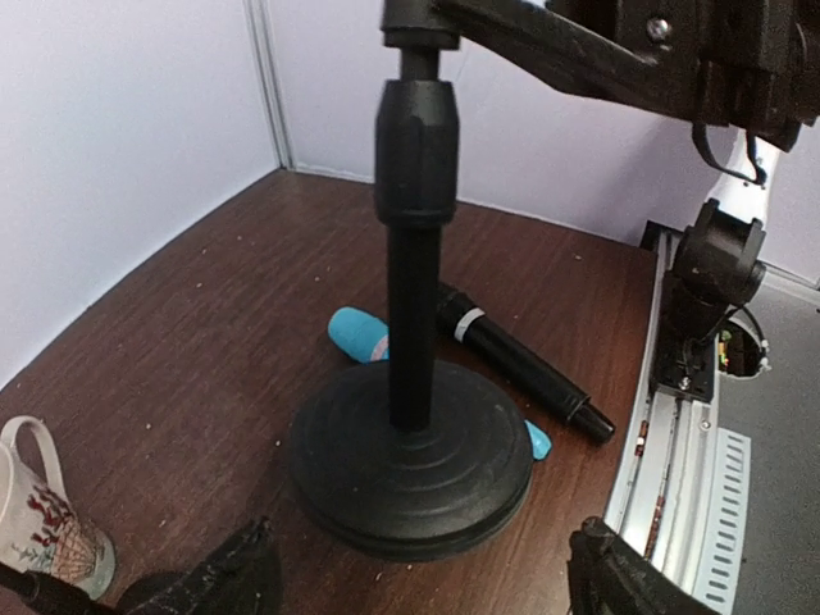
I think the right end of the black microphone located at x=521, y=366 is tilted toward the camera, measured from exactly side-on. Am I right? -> Yes.
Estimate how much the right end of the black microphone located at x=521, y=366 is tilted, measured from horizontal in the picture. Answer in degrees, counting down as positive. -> 38
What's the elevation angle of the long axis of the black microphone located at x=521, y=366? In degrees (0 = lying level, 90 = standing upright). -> 4 degrees.
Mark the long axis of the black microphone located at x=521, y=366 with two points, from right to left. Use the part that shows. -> x=611, y=437 and x=430, y=296
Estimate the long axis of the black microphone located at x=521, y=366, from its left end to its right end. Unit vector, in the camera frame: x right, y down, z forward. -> [0.65, 0.53, -0.55]
